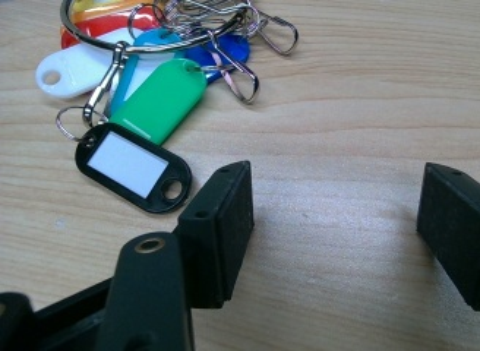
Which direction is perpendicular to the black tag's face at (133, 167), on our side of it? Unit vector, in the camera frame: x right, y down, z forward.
(-0.27, -0.28, -0.92)
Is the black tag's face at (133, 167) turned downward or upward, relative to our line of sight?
Up.
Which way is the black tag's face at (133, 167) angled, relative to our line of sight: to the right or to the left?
Left.
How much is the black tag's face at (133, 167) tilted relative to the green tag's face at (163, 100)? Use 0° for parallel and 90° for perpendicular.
14°.
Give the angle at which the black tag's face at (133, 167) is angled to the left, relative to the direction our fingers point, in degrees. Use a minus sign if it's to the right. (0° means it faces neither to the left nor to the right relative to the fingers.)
5
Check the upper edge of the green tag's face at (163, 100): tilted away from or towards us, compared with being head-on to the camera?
Away.
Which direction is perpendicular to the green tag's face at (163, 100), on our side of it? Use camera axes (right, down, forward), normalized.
(-0.03, -0.24, -0.97)
